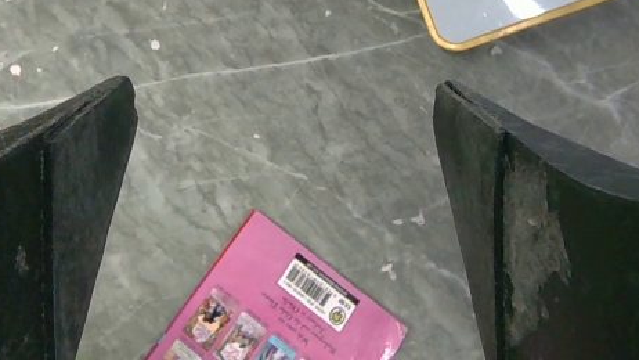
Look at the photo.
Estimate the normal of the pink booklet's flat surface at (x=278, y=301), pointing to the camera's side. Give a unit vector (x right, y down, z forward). [0.18, -0.02, -0.98]
